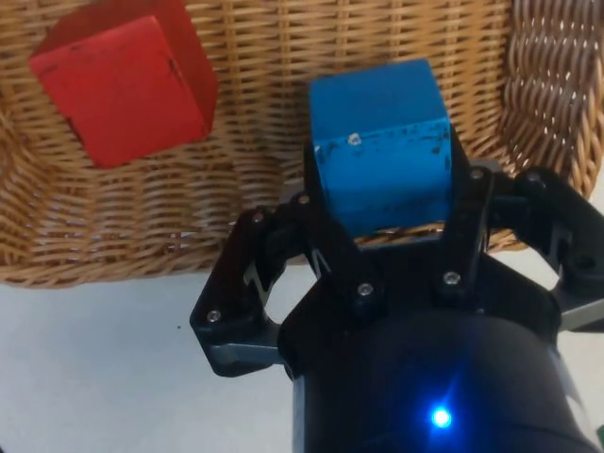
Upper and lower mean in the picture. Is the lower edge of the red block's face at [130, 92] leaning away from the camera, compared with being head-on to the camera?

Yes

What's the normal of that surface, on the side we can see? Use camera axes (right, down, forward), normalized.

x=0.05, y=0.61, z=-0.79

